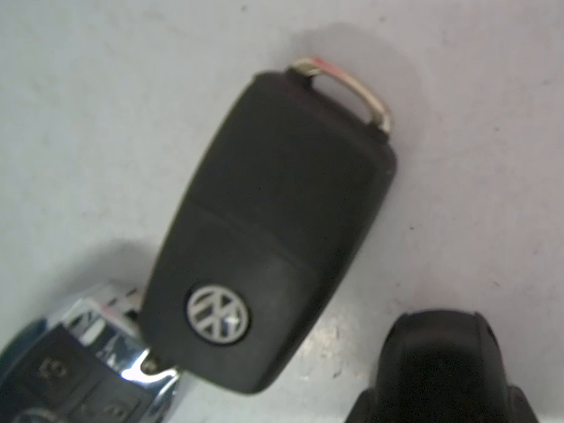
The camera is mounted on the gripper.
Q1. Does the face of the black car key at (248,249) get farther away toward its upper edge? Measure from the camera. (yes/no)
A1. no

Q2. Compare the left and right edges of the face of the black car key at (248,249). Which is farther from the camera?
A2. left

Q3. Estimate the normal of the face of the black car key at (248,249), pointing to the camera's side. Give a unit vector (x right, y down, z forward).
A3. x=-0.42, y=0.21, z=-0.88

